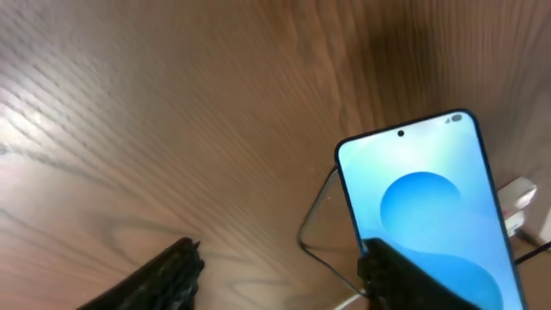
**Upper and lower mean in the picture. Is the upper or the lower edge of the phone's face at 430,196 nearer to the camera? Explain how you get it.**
Normal (right, down, forward): x=-0.26, y=0.10, z=-0.96
Result: upper

